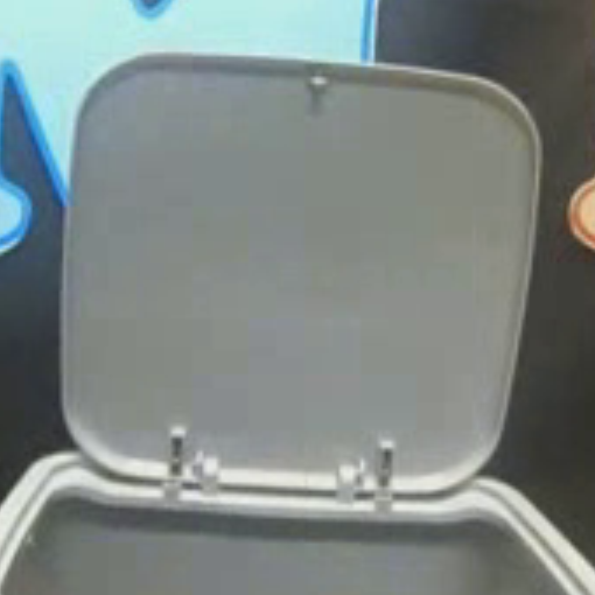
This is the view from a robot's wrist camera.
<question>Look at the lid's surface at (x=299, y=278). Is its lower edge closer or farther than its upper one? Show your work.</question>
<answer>Normal (right, down, forward): (0.12, 0.18, -0.98)
Result: farther</answer>
